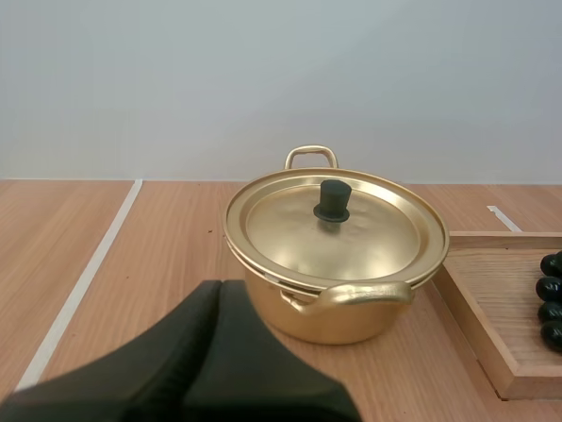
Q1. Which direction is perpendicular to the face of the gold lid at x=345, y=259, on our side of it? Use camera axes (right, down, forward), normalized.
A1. x=0.02, y=-0.84, z=-0.54

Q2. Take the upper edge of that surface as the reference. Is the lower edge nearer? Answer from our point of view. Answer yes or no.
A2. yes

